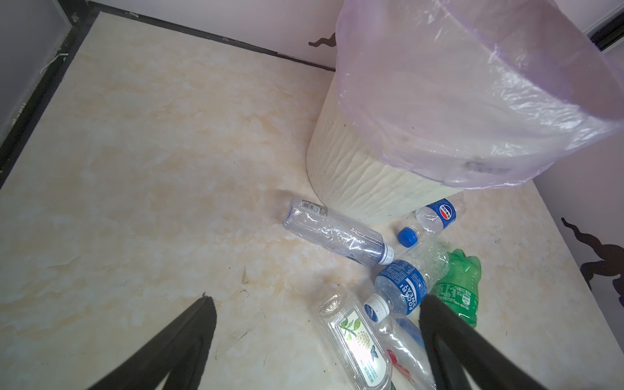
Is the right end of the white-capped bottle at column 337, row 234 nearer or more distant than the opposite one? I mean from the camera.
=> More distant
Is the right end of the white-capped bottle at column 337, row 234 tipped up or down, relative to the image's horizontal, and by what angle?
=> 25° down
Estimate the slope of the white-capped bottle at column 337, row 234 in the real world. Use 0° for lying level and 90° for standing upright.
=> 1°
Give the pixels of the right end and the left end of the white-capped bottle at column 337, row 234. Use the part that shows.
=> column 392, row 259 and column 286, row 210
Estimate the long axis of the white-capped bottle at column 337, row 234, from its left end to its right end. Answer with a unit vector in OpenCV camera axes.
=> x=0.91, y=0.41, z=0.11
